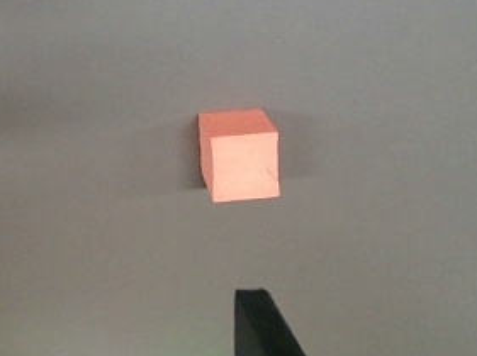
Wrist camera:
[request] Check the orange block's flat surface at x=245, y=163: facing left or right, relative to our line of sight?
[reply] Right
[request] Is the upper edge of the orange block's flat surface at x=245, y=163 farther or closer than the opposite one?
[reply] Closer
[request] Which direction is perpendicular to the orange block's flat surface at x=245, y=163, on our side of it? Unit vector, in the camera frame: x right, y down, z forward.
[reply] [0.19, 0.39, -0.90]
